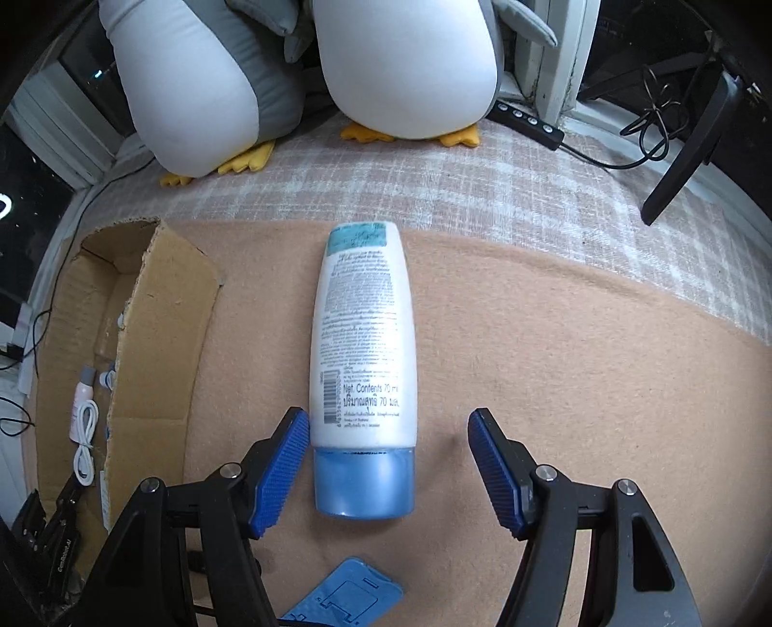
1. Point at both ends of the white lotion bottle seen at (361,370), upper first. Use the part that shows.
(363,221) and (363,519)
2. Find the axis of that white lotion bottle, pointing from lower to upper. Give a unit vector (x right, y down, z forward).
[-0.02, -0.94, 0.35]
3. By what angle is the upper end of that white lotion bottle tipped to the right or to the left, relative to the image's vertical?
0 deg.
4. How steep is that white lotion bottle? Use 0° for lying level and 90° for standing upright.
0 deg.
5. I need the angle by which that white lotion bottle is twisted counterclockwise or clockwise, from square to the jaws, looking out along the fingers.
1 deg CCW.
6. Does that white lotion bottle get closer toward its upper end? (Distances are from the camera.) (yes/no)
No.
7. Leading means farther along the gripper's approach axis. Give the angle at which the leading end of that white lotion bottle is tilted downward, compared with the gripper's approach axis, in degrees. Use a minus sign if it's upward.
-59
